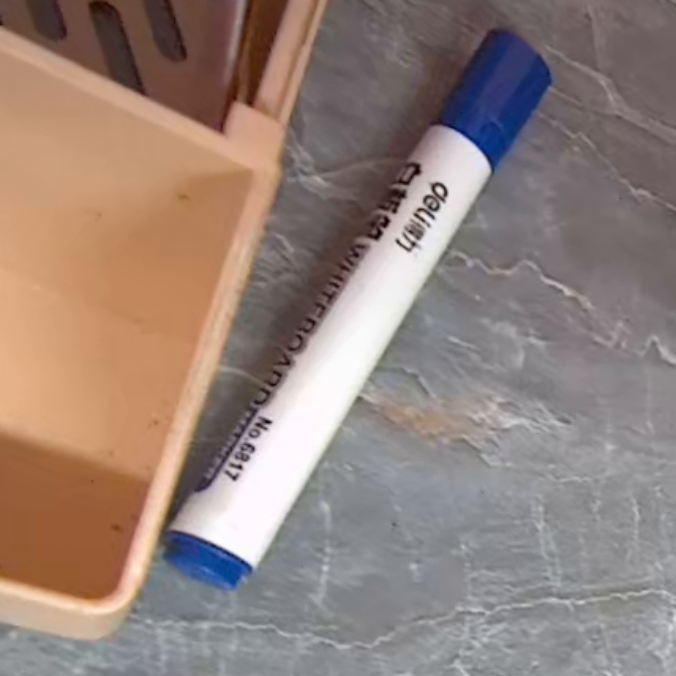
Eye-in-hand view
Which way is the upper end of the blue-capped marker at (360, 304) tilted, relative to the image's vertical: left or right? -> Right.
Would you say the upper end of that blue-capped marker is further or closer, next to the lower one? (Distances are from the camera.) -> Further.
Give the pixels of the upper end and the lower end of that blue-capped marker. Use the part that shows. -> (524, 41) and (192, 577)
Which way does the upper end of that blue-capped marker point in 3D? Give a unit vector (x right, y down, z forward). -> [0.49, -0.80, 0.36]
